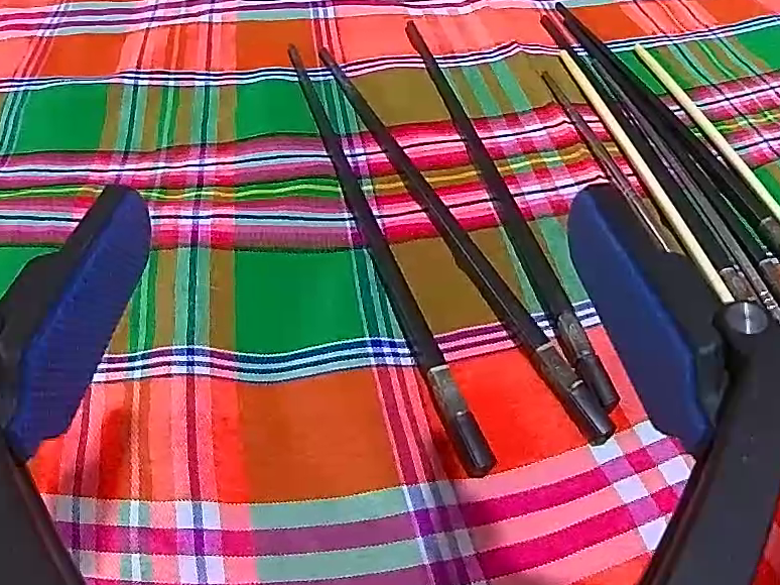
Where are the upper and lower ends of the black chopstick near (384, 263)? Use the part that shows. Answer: (290, 46) and (485, 473)
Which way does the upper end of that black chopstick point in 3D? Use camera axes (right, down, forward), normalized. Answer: x=-0.34, y=-0.77, z=0.54
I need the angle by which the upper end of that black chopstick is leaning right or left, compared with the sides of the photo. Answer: Left by 25 deg.
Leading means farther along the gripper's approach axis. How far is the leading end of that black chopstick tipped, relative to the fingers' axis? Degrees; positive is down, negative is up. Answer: -14
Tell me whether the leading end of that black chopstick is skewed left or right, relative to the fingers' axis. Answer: Left.
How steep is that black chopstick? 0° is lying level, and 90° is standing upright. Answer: 1 deg.
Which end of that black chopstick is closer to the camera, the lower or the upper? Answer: Lower.
